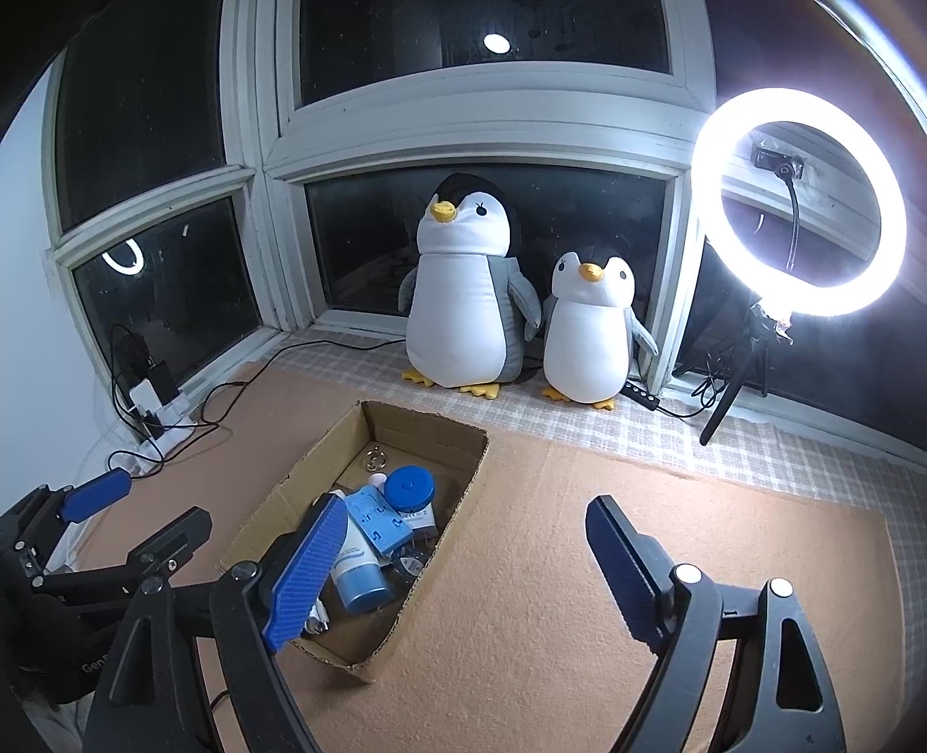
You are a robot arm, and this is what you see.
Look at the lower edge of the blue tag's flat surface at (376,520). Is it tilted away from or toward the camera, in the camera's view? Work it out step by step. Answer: Normal (right, down, forward): (-0.07, -0.84, -0.54)
Result: Toward.
